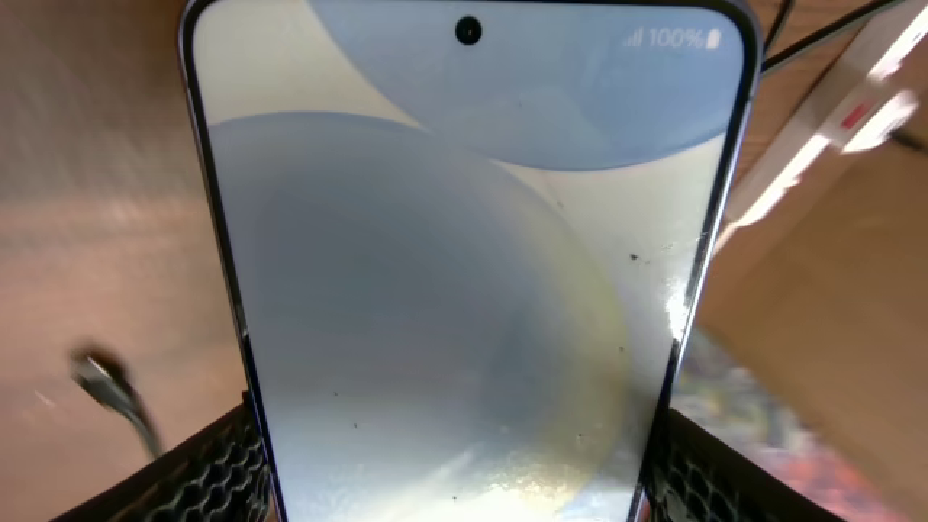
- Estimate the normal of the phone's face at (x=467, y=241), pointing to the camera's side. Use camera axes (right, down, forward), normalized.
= (-0.02, 0.43, -0.90)
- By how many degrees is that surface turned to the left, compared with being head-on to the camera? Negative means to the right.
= 1
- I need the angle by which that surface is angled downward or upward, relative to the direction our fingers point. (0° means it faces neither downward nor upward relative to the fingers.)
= 0 degrees
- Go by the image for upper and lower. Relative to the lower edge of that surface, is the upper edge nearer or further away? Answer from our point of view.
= Nearer
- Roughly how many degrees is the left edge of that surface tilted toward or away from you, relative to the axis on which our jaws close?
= 1 degree away from me
